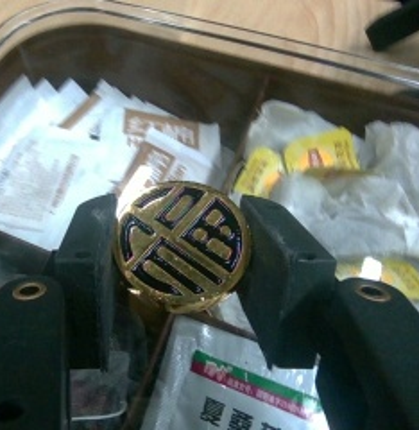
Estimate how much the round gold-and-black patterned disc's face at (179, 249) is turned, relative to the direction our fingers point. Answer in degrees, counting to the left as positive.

6

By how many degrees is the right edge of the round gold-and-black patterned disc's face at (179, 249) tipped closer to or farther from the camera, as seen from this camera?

1 degree farther

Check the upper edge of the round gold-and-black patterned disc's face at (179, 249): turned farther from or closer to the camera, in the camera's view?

farther

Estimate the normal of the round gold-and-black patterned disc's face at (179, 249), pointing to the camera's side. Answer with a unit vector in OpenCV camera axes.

[0.08, -0.36, -0.93]

